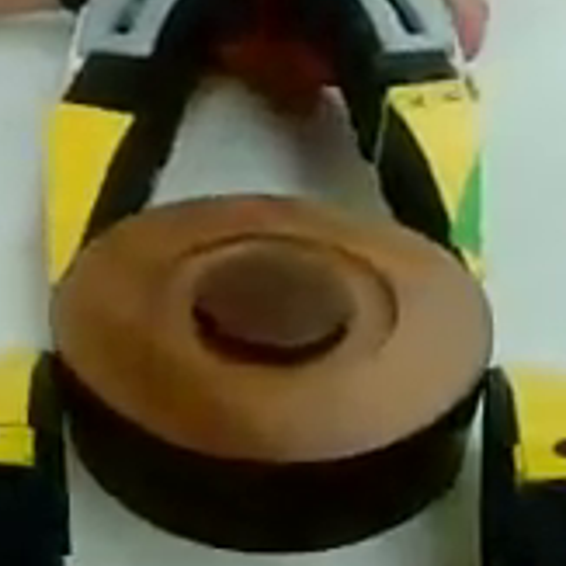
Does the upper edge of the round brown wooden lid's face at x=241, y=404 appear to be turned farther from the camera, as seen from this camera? Yes
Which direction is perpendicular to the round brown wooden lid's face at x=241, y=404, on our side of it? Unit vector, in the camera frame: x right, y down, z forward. x=0.02, y=-0.74, z=-0.68
